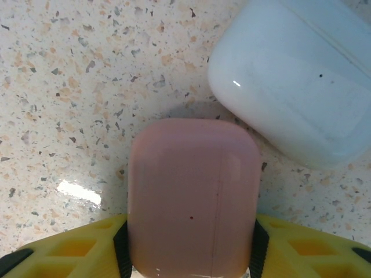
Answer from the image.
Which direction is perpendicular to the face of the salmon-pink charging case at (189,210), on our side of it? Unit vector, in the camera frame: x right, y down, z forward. x=-0.04, y=0.10, z=-0.99
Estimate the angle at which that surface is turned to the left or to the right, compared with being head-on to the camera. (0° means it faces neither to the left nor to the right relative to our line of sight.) 2° left
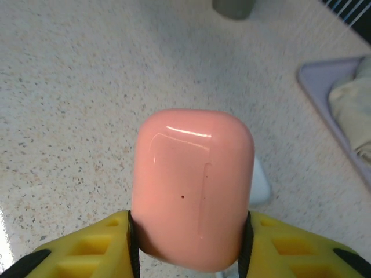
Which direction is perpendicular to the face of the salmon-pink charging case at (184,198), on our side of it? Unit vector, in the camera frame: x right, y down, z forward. x=-0.23, y=0.07, z=-0.97
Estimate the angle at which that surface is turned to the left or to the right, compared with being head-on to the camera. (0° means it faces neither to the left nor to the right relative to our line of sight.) 14° left
